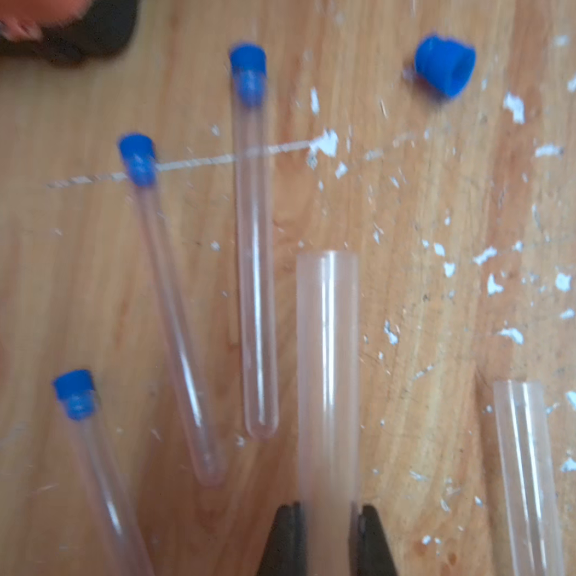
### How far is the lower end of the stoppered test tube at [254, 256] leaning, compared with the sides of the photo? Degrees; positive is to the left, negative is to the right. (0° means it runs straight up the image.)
-2

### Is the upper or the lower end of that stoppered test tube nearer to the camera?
the lower end

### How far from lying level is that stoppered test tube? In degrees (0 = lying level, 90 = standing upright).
0°

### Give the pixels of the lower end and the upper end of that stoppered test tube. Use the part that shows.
[261, 439] and [247, 43]

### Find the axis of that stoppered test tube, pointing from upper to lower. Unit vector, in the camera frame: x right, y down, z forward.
(0.04, 0.98, -0.19)

